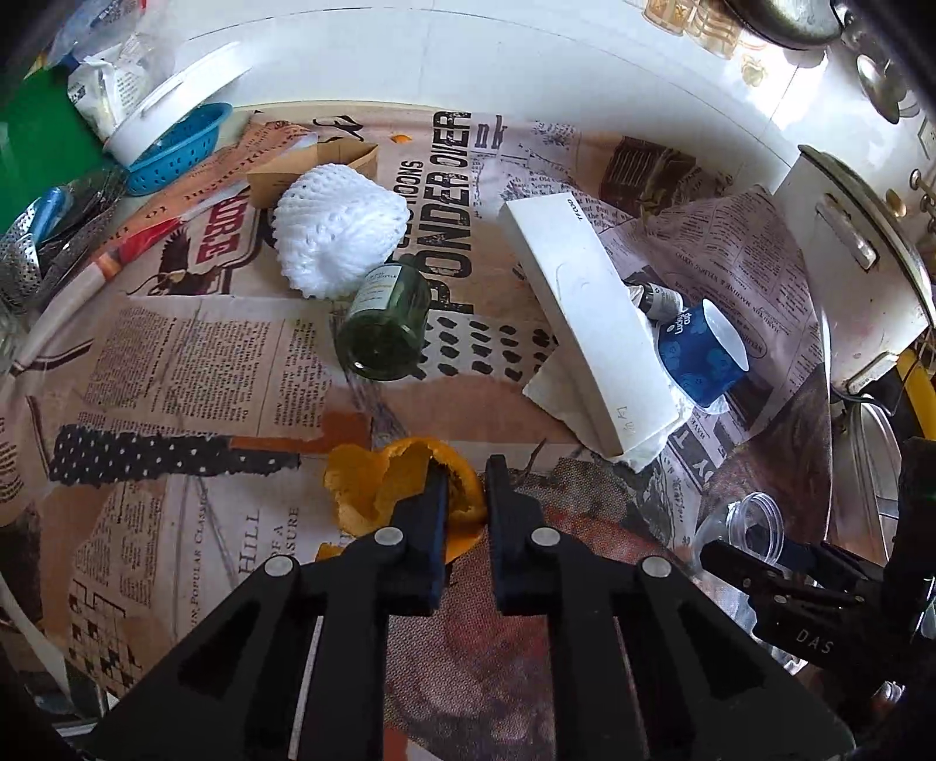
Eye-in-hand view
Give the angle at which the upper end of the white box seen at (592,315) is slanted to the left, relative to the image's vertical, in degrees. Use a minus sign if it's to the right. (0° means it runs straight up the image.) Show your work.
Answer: Ends: upper (530,190); lower (642,445)
Result: 24
